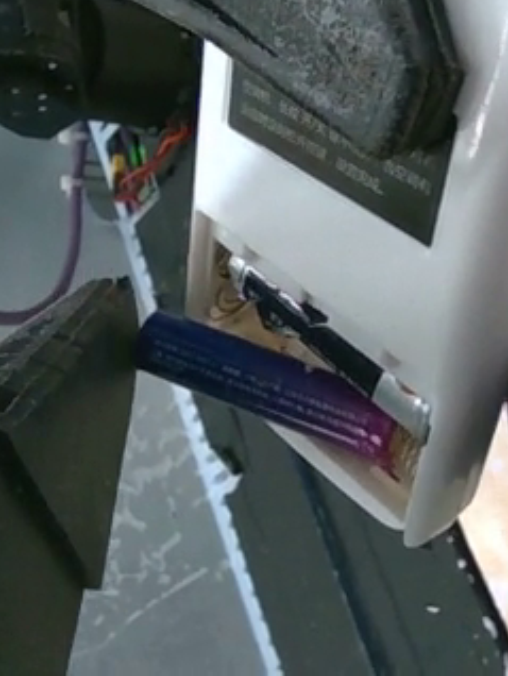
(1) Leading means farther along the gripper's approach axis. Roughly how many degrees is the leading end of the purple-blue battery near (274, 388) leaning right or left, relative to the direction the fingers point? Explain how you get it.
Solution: Ends: left (139, 332); right (410, 443)
Axis, right to left (right, down, forward): (-0.85, -0.33, 0.41)
Fingers: (0.05, -0.87, 0.50)
Result: 63 deg left
